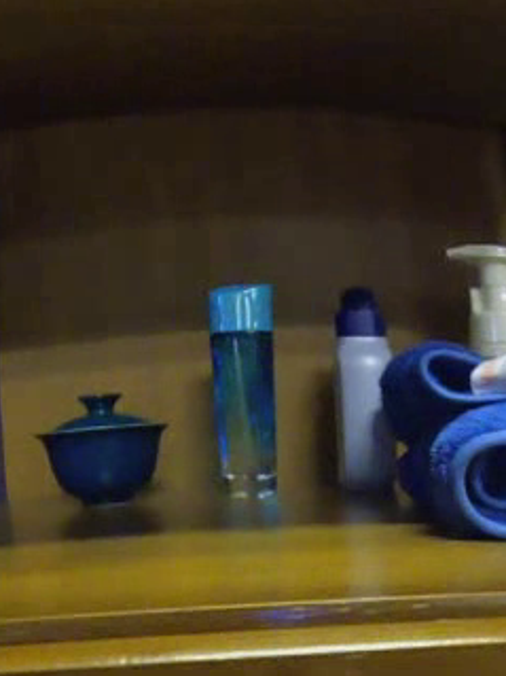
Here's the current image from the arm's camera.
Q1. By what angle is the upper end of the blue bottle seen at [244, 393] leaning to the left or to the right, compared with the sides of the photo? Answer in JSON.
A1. {"direction": "left", "degrees": 3}

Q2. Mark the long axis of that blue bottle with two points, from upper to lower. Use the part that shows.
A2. [238, 285] and [250, 501]

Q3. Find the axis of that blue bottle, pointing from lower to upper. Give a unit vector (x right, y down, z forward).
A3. x=-0.04, y=-1.00, z=0.00

